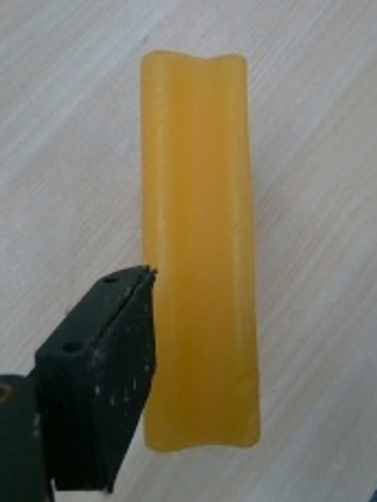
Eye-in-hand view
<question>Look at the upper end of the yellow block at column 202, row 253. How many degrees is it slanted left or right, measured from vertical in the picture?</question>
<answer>4° left</answer>
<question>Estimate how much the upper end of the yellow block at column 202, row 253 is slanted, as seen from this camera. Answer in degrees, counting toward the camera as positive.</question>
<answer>-2</answer>
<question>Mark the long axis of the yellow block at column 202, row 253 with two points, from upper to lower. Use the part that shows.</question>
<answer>column 190, row 53 and column 214, row 448</answer>
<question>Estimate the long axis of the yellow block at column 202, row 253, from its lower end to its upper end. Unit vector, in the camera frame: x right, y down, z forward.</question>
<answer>x=-0.06, y=-1.00, z=0.04</answer>
